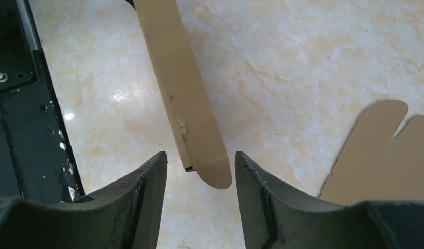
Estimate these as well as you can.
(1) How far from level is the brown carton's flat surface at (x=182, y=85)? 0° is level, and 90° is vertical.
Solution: 7°
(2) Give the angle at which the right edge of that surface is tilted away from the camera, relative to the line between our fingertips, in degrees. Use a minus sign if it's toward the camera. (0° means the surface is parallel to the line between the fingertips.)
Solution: 7
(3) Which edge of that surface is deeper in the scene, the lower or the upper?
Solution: upper
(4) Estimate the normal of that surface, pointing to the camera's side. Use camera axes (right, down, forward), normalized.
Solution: [0.16, -0.13, -0.98]
